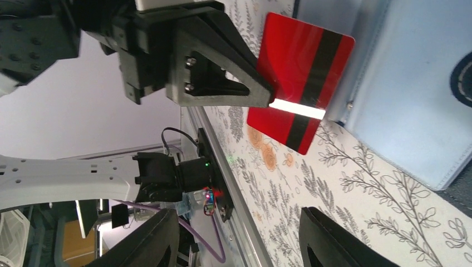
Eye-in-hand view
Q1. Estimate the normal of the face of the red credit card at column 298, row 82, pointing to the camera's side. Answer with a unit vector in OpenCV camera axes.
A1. x=-0.58, y=0.46, z=-0.67

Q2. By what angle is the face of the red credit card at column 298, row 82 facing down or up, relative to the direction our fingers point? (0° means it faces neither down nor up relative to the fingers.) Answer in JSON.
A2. {"direction": "down", "degrees": 8}

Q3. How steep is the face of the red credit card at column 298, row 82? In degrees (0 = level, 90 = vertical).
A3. 33 degrees

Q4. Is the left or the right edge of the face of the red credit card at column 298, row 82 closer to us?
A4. Right

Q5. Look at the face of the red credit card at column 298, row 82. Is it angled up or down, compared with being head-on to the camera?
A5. Down

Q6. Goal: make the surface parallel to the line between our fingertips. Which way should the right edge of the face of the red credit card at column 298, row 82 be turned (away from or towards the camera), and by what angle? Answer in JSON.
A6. {"turn": "away", "degrees": 34}

